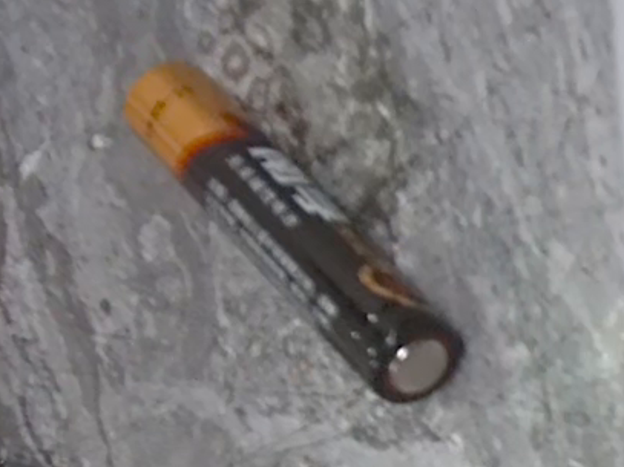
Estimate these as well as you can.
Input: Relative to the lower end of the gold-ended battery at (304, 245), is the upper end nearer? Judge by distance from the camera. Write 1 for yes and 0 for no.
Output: 0
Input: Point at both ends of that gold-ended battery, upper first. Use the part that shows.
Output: (147, 73) and (436, 388)
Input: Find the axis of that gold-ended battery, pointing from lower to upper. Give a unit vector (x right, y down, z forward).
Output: x=-0.49, y=-0.56, z=0.67
